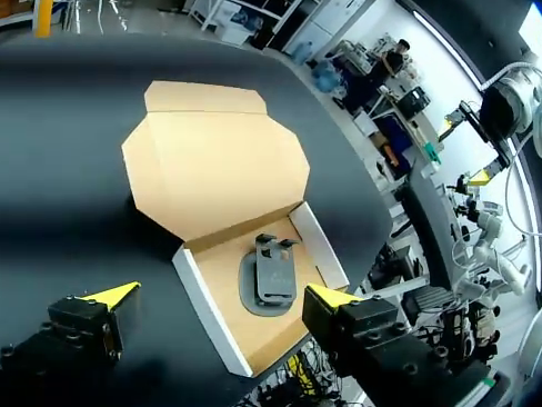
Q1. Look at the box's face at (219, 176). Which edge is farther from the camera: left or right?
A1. right

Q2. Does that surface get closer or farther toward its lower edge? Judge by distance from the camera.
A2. closer

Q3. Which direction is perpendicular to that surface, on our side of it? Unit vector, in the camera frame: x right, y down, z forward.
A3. x=0.67, y=-0.28, z=-0.69

